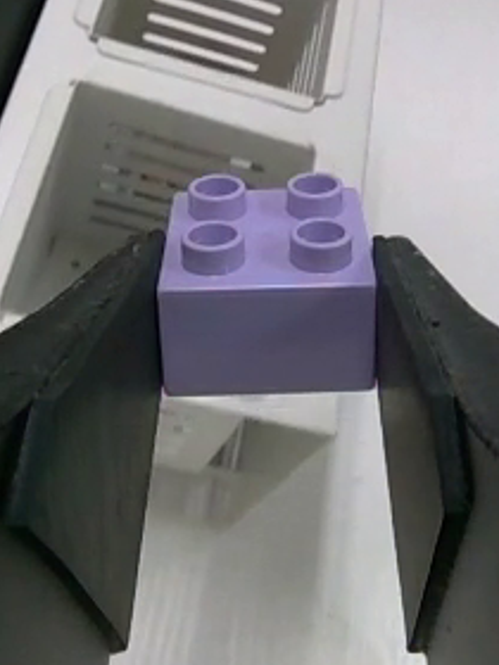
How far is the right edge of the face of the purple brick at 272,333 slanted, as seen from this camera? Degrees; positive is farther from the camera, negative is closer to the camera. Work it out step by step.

Normal (right, down, forward): (0.01, 0.67, -0.74)
Result: 2

